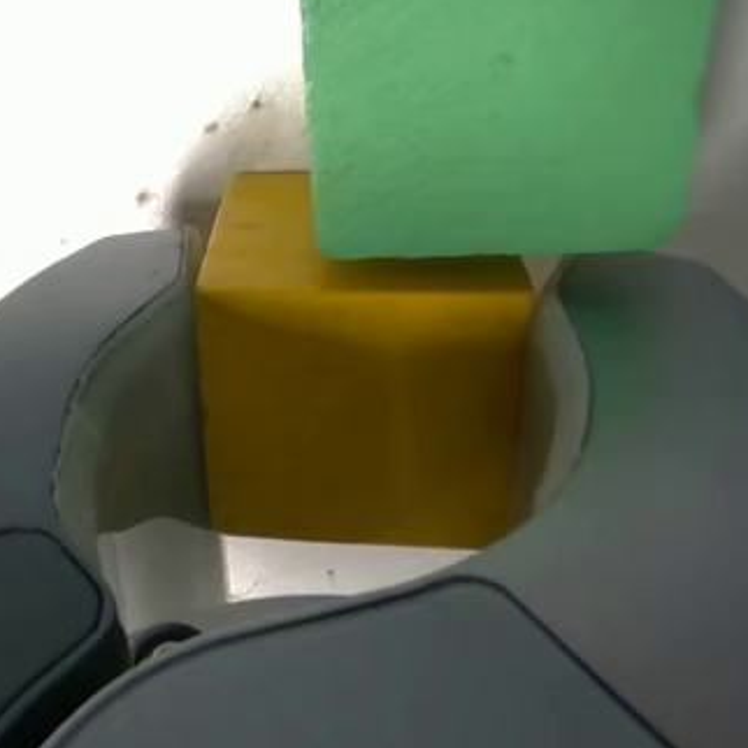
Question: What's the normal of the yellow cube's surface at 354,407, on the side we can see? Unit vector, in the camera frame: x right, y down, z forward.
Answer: x=0.02, y=0.46, z=-0.89

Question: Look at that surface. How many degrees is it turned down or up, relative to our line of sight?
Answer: down by 30°

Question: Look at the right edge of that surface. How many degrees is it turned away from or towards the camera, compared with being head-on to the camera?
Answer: 0°

